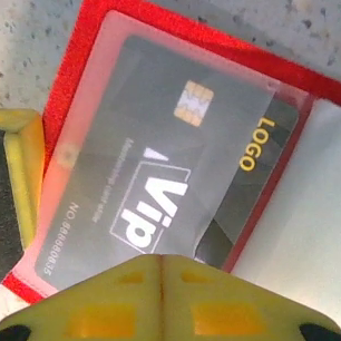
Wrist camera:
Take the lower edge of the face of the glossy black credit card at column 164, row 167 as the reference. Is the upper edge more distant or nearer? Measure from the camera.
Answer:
Nearer.
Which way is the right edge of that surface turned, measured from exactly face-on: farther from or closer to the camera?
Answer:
Closer to the camera.
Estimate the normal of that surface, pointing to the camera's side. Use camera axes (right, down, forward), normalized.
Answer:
x=-0.37, y=0.14, z=-0.92
